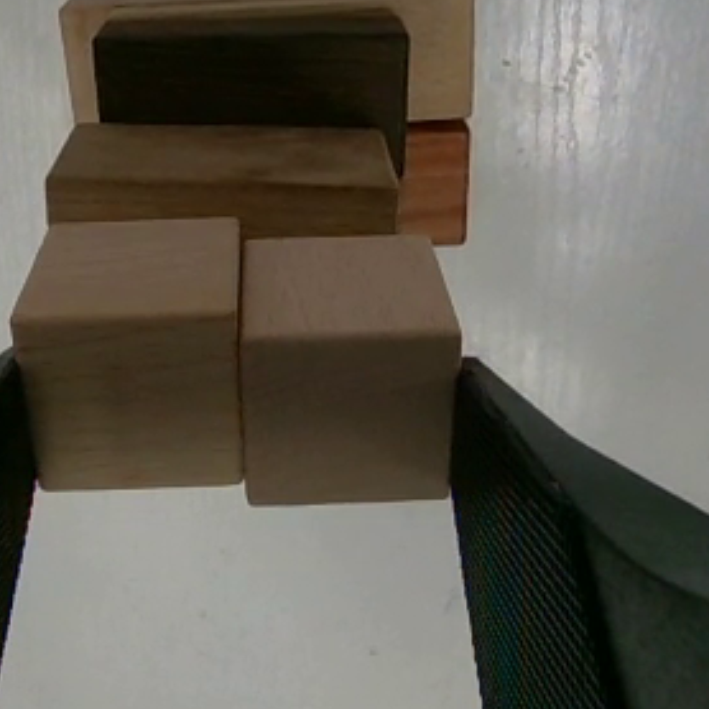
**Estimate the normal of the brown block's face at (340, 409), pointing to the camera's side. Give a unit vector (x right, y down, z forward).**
[0.08, 0.53, -0.84]

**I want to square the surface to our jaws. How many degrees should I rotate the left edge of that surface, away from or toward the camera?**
turn it away from the camera by 2°

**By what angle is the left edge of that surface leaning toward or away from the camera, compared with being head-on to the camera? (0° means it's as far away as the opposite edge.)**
toward by 5°

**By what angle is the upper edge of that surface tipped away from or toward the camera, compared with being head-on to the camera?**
toward by 35°

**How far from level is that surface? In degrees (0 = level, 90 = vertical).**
1°

